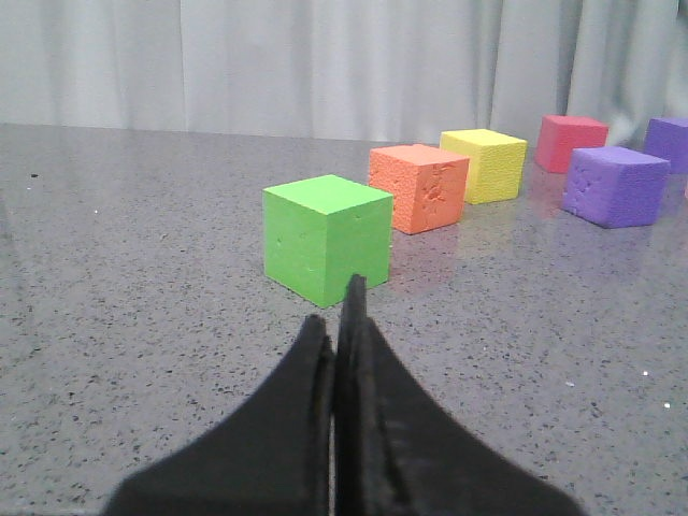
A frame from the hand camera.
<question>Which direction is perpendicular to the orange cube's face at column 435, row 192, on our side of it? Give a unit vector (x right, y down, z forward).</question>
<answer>x=0.58, y=0.37, z=-0.73</answer>
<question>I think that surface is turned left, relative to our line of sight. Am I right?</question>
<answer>No.</answer>
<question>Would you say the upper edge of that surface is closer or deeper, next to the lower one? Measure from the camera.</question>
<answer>Closer.</answer>
